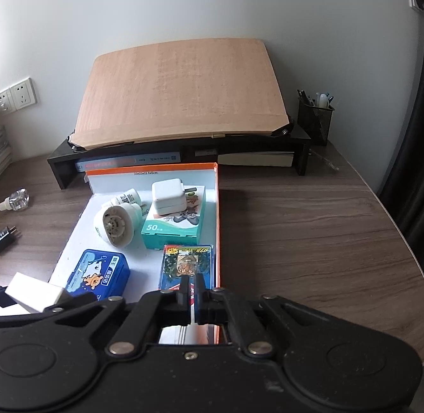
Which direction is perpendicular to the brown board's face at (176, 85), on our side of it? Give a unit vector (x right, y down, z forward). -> (-0.01, -0.24, -0.97)
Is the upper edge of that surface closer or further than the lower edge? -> Further
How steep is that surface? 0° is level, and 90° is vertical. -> 35°
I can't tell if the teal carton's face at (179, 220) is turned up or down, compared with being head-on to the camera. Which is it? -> Up
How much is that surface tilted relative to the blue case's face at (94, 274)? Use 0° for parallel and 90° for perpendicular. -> 1°
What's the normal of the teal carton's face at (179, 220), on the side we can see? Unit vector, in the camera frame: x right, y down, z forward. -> (-0.02, -0.75, -0.66)
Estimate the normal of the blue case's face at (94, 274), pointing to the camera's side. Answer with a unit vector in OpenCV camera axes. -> (-0.03, -0.76, -0.65)
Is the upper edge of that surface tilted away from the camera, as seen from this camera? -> Yes
